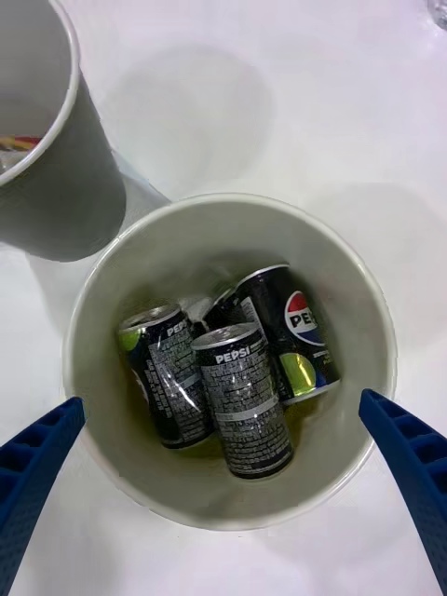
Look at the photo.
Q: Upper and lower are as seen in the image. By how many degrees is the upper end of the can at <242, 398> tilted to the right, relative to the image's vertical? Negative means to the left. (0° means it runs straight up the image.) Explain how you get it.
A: Ends: upper <223, 327>; lower <264, 476>
Result: -15
